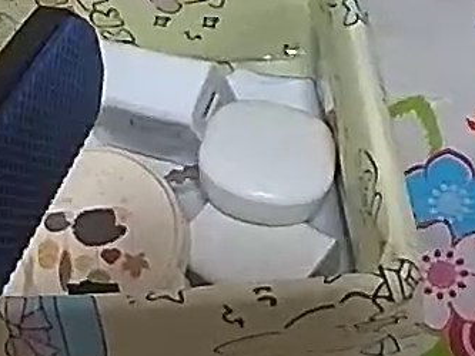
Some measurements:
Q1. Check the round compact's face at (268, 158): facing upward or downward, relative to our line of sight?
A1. up

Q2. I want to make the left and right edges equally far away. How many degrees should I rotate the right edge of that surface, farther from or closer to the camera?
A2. 0 degrees

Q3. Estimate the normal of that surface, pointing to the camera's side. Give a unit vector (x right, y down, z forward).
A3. x=-0.02, y=-0.54, z=-0.84

